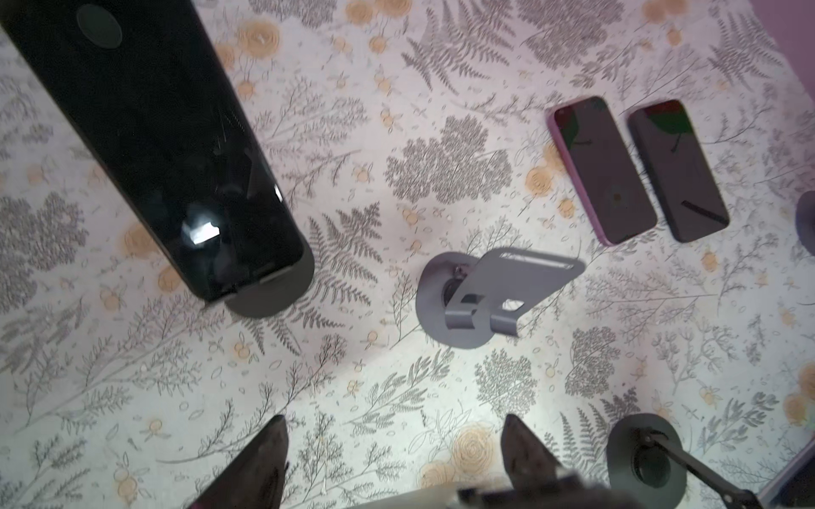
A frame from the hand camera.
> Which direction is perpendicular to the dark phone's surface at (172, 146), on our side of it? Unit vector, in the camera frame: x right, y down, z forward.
x=0.36, y=0.33, z=-0.87
